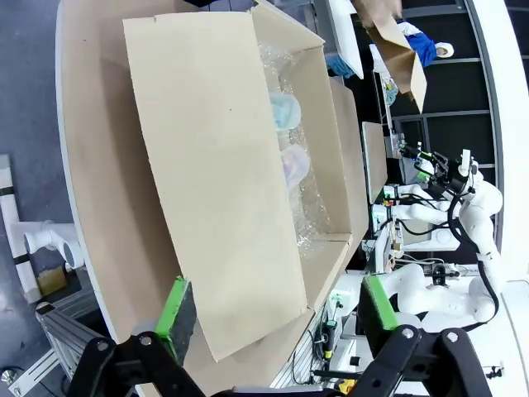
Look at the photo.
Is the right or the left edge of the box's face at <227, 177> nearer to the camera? Left.
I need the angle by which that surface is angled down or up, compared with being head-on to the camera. 0°.
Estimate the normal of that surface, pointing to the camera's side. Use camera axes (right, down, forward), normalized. [0.61, 0.05, -0.79]
